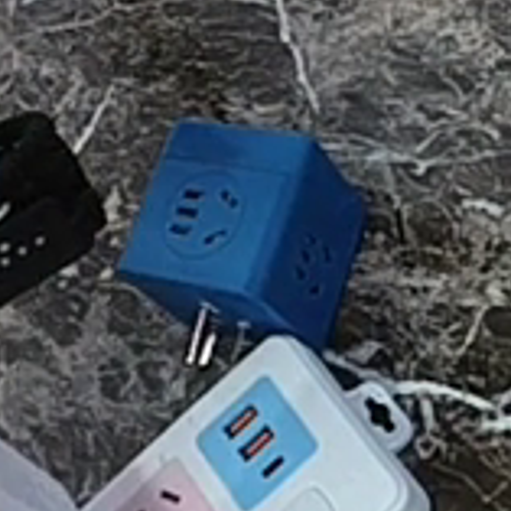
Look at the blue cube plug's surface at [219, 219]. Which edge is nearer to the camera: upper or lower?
the lower edge
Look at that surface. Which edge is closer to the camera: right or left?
the right edge
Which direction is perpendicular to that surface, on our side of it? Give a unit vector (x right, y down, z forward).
x=-0.41, y=-0.41, z=-0.81
